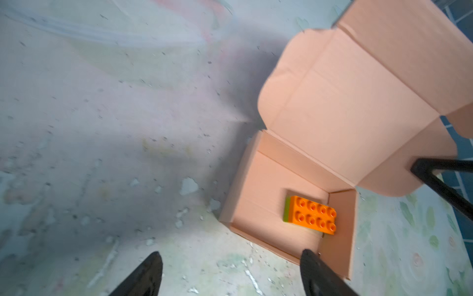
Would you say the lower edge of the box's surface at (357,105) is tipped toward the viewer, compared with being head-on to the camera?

no

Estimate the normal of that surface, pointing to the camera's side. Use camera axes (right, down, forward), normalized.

[-0.11, 0.47, -0.88]

